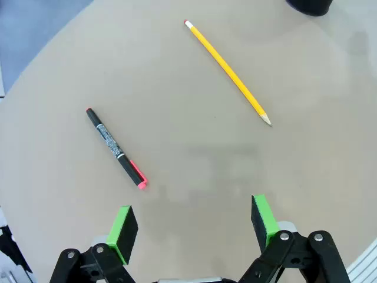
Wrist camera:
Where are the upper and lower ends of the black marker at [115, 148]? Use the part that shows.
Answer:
[87, 108] and [145, 186]
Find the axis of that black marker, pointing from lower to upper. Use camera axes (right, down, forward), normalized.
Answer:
(-0.66, -0.73, 0.19)
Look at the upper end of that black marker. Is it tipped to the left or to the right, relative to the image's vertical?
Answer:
left
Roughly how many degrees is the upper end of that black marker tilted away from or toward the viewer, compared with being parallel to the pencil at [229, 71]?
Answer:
away by 3 deg
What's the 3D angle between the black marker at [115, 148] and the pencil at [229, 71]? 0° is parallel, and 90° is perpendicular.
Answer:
8 deg
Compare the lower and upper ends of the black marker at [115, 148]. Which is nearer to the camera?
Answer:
lower
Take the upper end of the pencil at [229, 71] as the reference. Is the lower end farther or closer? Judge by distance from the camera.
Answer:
closer
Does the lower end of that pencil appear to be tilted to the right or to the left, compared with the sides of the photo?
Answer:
right
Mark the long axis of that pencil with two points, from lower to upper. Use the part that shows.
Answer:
[270, 125] and [184, 20]
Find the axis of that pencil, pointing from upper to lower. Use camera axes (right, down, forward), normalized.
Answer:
(0.54, 0.82, -0.18)
